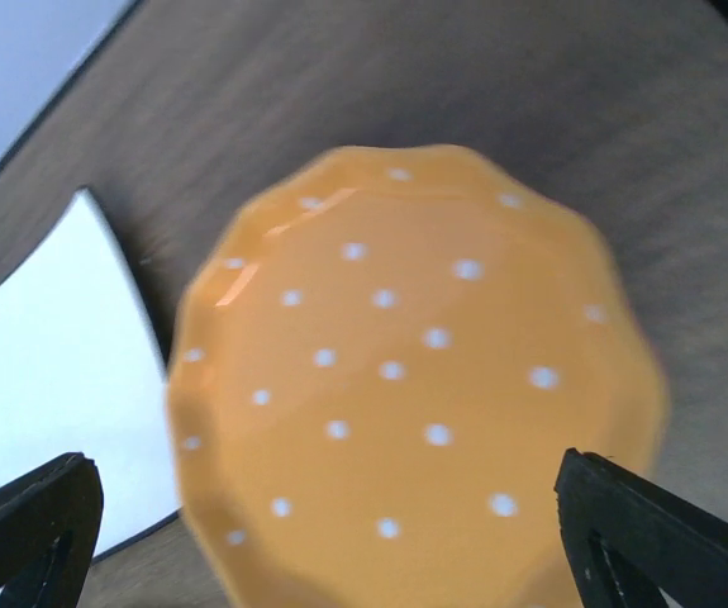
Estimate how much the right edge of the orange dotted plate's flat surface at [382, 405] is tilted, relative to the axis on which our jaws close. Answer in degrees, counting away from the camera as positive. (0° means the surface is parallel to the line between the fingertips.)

-29

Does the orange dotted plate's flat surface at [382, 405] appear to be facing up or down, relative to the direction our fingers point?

up

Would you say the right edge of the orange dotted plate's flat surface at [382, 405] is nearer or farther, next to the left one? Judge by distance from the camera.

nearer

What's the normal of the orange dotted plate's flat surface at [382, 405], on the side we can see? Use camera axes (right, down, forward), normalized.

x=-0.43, y=-0.10, z=-0.90

